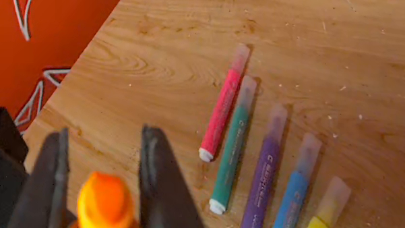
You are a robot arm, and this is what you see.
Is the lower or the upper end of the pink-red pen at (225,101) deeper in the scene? Upper.
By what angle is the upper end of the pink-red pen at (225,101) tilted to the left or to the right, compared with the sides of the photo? Right by 19 deg.
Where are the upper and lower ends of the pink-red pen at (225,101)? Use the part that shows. (245,45) and (204,161)
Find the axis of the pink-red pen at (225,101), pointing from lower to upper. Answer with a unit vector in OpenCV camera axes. [0.38, -0.82, 0.43]
